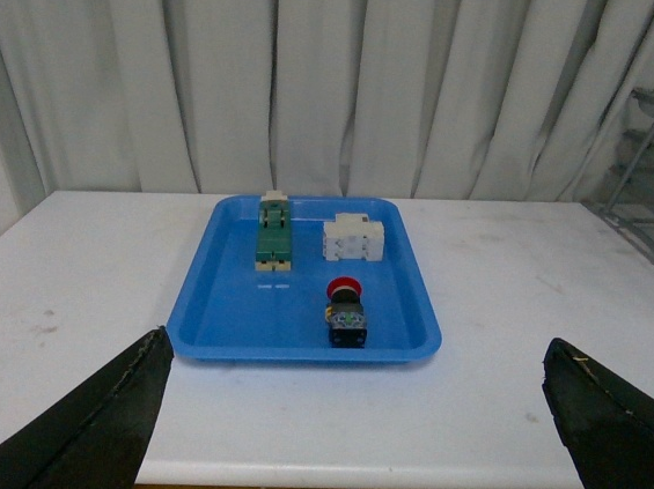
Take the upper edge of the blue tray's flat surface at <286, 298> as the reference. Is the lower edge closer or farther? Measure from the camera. closer
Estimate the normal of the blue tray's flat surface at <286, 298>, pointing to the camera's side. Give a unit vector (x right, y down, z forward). x=0.03, y=-0.85, z=-0.53
